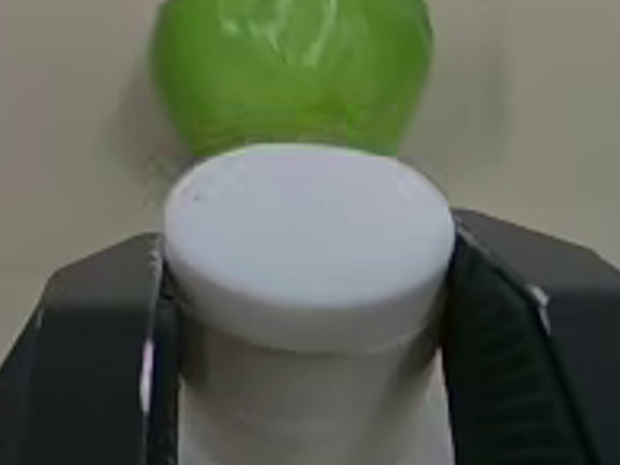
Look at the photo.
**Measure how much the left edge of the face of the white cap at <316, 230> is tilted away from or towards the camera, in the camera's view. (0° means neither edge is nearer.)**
Towards the camera by 4°.

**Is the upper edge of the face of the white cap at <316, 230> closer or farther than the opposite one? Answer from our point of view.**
Farther.

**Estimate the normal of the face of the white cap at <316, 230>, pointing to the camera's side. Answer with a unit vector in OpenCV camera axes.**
[0.04, -0.76, -0.65]

